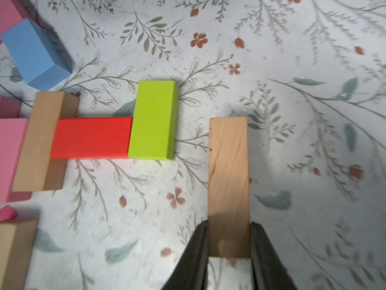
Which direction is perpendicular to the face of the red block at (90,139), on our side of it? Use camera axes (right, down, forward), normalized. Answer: x=-0.24, y=-0.16, z=-0.96
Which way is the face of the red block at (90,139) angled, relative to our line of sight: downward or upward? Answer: upward
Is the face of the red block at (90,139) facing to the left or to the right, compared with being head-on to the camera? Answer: to the left
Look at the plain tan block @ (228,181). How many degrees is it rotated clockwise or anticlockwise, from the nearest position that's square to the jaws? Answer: 4 deg anticlockwise
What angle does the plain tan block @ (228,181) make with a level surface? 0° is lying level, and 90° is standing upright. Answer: 4 deg
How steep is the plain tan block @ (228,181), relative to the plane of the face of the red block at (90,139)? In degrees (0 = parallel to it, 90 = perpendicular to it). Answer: 5 deg
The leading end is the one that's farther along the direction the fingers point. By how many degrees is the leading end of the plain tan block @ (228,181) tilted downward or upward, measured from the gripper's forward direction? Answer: 47 deg upward
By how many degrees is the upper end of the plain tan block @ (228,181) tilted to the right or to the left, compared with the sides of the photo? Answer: 2 deg to the left
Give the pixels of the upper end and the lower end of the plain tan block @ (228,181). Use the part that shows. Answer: (226,117) and (230,258)
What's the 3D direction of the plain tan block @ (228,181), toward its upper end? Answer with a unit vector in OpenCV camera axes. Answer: x=0.03, y=-0.97, z=0.26
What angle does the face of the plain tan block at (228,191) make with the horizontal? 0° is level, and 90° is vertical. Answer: 4 deg
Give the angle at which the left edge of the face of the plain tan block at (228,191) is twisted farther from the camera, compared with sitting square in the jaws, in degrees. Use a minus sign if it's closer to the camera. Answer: 3
